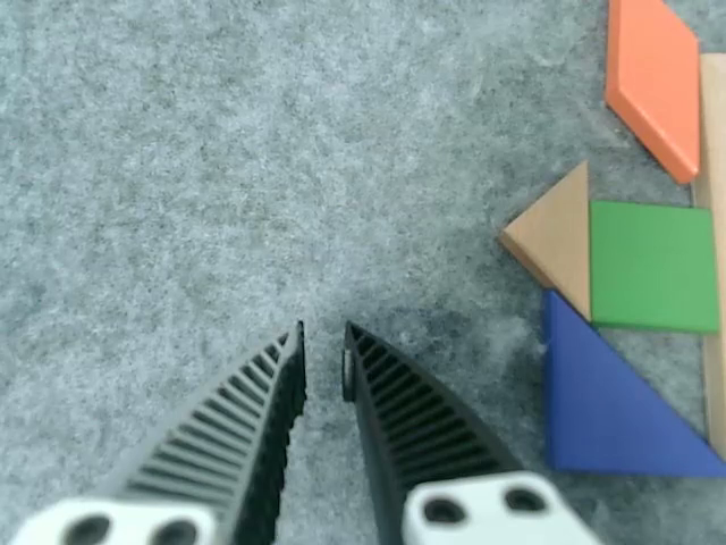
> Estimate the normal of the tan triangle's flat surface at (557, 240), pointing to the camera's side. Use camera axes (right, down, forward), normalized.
[0.00, -0.24, -0.97]
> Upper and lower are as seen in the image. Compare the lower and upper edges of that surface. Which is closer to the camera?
The lower edge
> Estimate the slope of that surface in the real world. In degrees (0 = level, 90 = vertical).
2°
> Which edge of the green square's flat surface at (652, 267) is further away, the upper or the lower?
The upper edge
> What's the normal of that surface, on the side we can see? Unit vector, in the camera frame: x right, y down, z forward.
[-0.01, -0.21, -0.98]
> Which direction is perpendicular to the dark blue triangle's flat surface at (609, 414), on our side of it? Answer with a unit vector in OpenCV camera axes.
[0.00, -0.21, -0.98]
